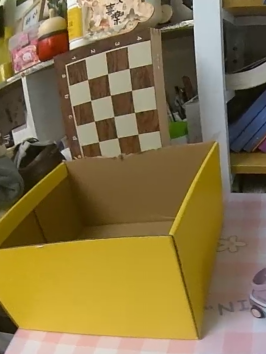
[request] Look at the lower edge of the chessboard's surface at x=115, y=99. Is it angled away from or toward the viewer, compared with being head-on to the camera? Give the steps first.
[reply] Normal (right, down, forward): (-0.33, 0.39, -0.86)
Result: away from the viewer
